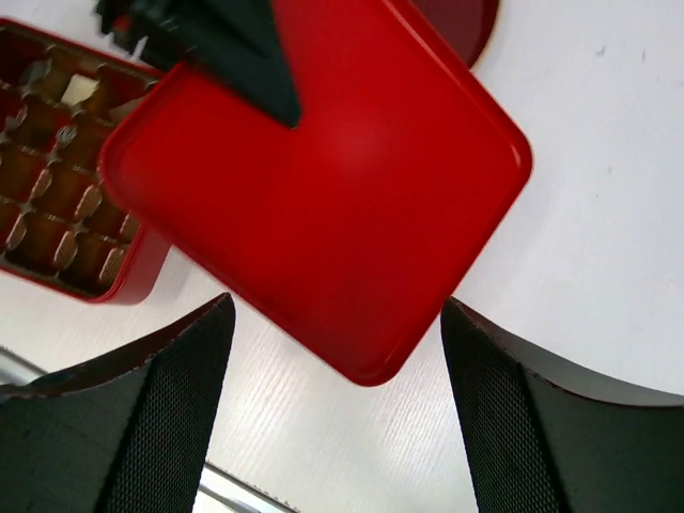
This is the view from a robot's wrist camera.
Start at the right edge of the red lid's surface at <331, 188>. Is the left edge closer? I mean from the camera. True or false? True.
